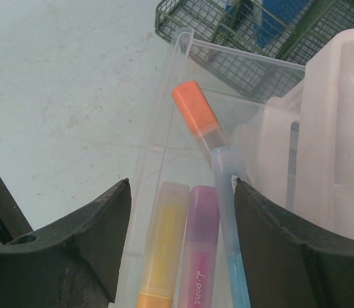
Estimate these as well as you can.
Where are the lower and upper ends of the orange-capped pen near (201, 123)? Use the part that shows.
(221, 161) and (181, 83)
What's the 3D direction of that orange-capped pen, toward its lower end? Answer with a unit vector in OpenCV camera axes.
[0.43, 0.89, -0.17]
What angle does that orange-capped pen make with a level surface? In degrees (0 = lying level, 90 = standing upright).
1 degree
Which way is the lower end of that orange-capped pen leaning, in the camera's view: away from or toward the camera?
toward the camera
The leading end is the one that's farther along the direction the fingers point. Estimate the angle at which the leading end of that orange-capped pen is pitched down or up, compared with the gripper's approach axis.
up by 29 degrees
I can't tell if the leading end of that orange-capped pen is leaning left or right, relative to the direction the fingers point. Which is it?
left
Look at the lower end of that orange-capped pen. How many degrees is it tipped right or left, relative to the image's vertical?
right by 27 degrees
